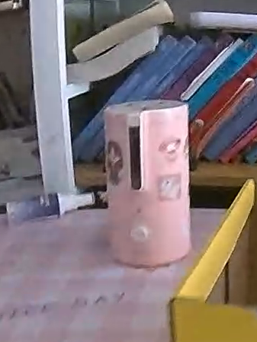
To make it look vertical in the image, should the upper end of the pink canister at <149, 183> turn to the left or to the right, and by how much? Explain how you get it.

Ends: upper <148, 100>; lower <152, 266>
Result: Turn it 2° right.

